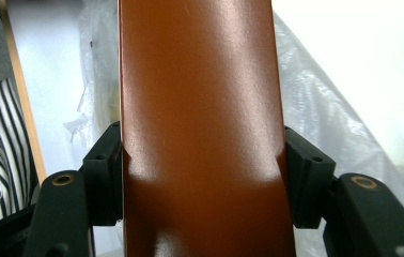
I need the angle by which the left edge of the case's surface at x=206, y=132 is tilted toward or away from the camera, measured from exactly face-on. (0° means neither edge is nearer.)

Toward the camera by 6°.

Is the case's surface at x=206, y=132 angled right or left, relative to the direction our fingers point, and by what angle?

Left by 2°.

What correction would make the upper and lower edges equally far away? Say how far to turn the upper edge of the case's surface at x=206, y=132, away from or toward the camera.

Turn it toward the camera by 5°.

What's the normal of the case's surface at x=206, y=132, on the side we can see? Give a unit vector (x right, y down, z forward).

[0.08, -0.10, -0.99]

